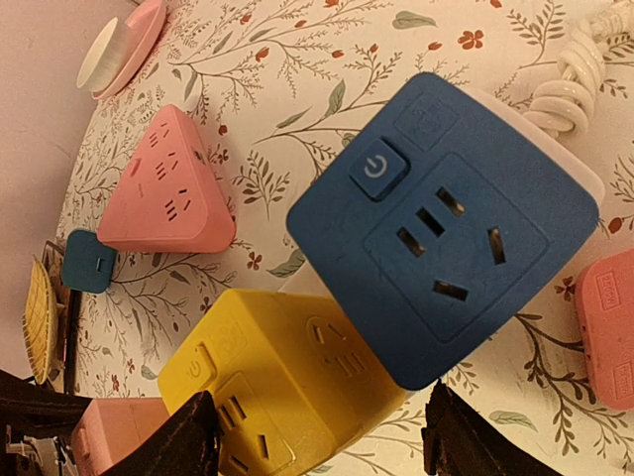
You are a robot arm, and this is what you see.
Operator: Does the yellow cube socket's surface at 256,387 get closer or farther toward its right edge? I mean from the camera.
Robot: closer
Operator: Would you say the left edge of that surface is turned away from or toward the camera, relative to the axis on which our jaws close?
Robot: away from the camera
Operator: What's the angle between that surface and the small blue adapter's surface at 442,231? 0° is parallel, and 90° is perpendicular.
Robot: 2 degrees
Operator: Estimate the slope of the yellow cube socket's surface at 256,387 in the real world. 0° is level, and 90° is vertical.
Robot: 1 degree
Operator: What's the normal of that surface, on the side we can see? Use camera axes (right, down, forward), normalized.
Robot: (-0.51, -0.20, -0.84)
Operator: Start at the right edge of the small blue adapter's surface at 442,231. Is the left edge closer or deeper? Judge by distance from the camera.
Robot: deeper
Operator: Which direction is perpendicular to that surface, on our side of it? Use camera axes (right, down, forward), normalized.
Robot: (-0.53, -0.17, -0.83)
